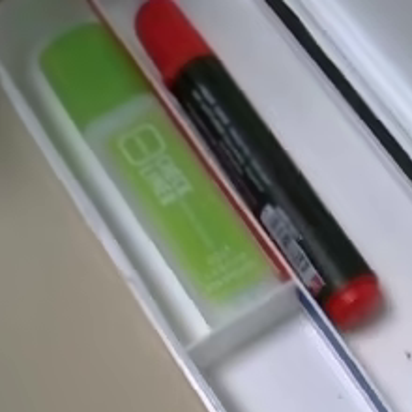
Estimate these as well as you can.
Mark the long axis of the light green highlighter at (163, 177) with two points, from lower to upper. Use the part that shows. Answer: (248, 303) and (65, 32)
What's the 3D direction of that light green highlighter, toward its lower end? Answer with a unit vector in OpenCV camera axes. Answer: [0.48, 0.68, -0.55]
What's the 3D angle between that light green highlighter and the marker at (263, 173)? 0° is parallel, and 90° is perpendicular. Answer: 1°.
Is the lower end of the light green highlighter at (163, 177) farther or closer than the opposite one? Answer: Closer.
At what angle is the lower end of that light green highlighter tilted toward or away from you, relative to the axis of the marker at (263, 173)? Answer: 0°.
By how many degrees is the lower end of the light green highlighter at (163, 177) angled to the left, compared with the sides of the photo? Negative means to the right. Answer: -34
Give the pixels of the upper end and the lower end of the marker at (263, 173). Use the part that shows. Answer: (140, 8) and (370, 316)
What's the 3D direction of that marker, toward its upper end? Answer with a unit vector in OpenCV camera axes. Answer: [-0.49, -0.67, 0.55]
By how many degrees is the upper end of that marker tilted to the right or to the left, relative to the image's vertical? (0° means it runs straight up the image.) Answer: Left by 37°.
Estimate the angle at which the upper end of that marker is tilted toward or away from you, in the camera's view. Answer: Away by 35°.
